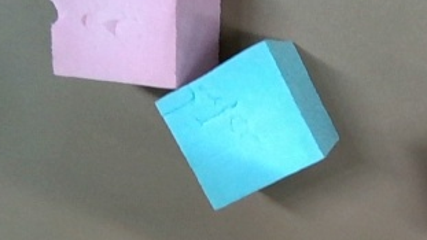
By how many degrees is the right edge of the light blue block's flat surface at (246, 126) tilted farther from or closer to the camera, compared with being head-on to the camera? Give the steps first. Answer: Normal (right, down, forward): x=-0.36, y=0.13, z=-0.92
Result: Closer by 18°
